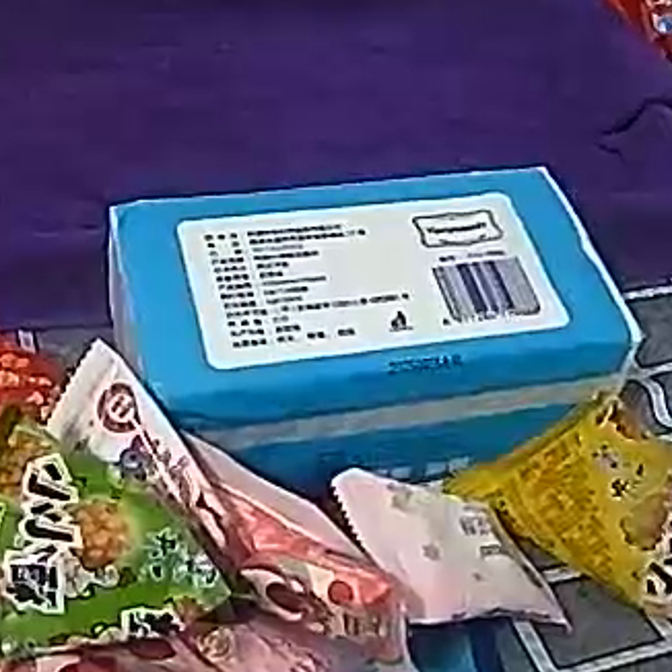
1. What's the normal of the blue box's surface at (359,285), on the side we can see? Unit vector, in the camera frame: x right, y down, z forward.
x=0.11, y=-0.68, z=-0.73
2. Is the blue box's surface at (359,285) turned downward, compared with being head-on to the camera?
no
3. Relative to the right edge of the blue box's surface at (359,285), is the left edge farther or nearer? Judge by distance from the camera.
nearer
